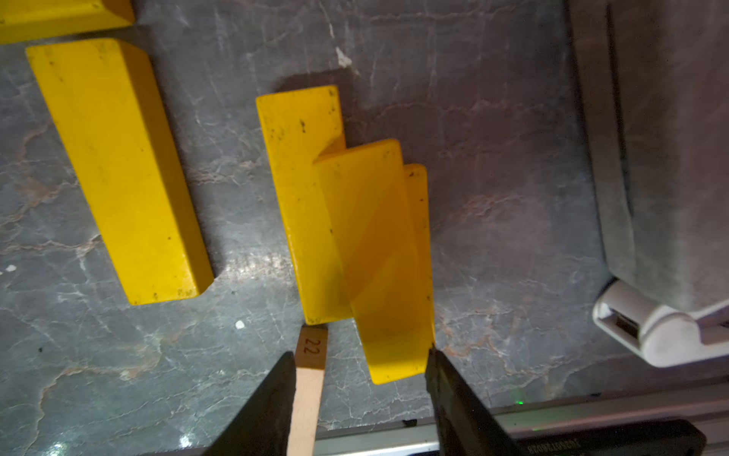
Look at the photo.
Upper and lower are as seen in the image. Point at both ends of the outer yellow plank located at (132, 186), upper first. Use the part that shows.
(80, 35) and (174, 304)
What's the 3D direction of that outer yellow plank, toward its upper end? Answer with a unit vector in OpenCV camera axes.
(-0.13, -0.95, -0.28)
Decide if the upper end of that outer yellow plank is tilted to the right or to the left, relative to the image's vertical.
To the left.
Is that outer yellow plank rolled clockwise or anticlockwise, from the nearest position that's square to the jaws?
Anticlockwise.
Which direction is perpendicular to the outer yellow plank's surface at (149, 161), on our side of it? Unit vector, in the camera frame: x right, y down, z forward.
(0.03, 0.28, -0.96)
